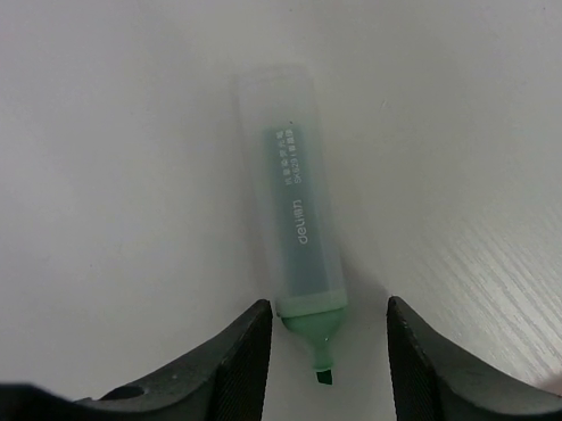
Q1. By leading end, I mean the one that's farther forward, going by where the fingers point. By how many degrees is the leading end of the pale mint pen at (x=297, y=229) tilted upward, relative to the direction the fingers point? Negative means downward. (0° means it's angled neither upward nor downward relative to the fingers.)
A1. 38

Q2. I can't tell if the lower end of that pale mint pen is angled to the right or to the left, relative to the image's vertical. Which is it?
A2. To the right.

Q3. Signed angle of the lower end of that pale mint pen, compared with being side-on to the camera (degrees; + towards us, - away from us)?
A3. 6

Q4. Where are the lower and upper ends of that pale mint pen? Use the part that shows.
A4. (x=326, y=384) and (x=267, y=67)

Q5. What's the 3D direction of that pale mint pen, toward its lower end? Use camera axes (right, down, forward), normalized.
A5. x=0.18, y=0.97, z=-0.14

